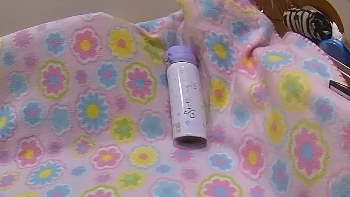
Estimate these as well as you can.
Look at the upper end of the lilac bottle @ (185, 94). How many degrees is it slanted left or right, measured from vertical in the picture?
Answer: left by 6°
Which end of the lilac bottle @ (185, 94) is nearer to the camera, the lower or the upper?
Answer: lower
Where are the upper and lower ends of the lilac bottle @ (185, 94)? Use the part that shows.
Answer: (178, 45) and (188, 144)
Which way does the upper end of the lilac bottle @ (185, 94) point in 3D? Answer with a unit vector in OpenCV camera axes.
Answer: x=-0.03, y=-0.91, z=0.41
